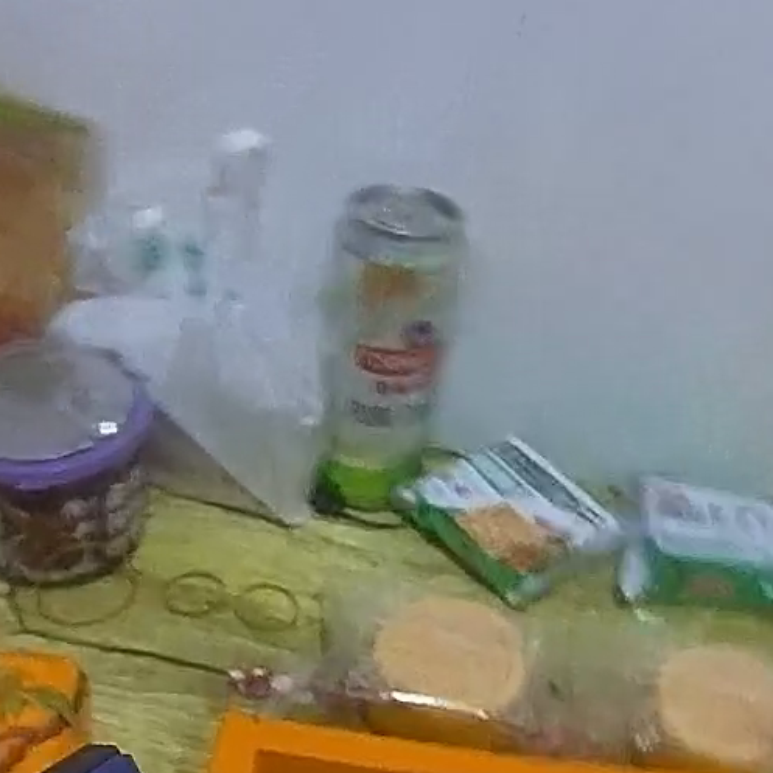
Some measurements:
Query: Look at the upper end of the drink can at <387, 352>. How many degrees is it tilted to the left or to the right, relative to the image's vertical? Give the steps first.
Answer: Ends: upper <409, 186>; lower <366, 517>
Result: 7 degrees right
